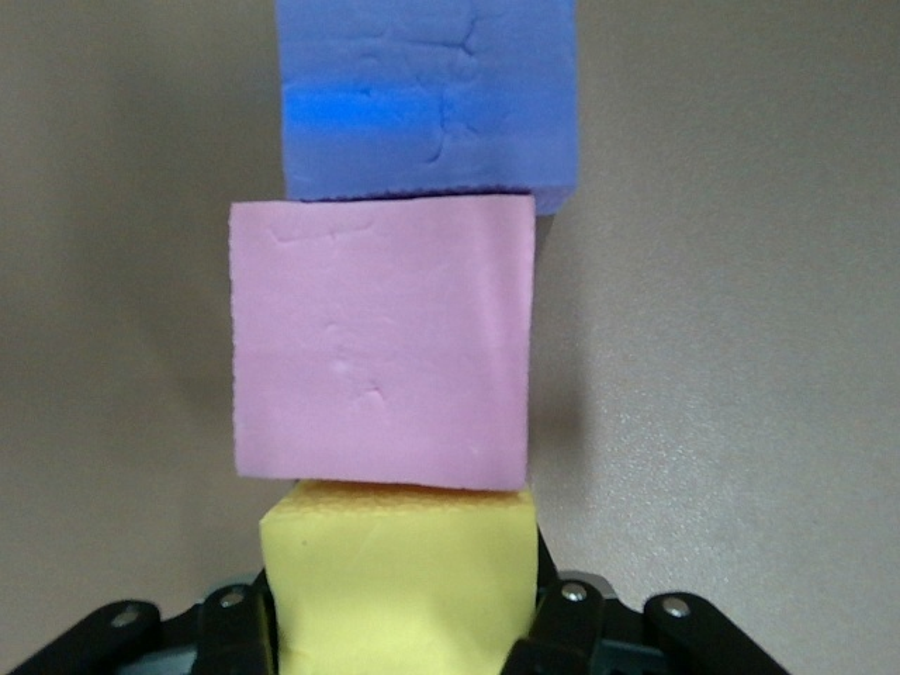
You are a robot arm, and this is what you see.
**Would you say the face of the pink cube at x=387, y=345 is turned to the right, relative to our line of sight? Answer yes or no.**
no

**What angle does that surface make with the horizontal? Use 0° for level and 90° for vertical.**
1°

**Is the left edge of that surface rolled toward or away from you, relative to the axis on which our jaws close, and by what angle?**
away by 7°

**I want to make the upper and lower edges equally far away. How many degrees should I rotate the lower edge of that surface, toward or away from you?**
turn it toward me by 6°

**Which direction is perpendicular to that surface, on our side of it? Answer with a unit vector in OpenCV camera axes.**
(-0.11, 0.09, -0.99)

